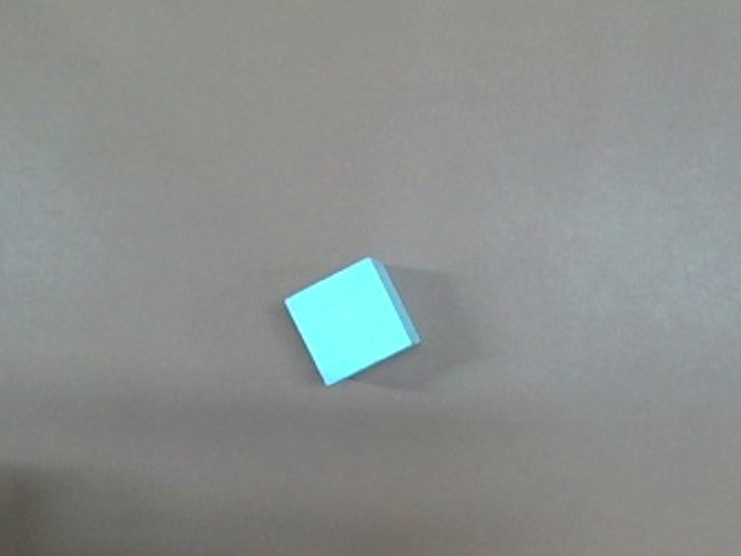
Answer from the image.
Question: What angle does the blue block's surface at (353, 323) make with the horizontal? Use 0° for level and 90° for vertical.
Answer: 1°

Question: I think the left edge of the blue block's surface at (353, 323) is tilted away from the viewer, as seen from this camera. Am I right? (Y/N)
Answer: Y

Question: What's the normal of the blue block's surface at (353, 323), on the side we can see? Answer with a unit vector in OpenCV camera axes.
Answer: x=-0.16, y=-0.05, z=-0.99

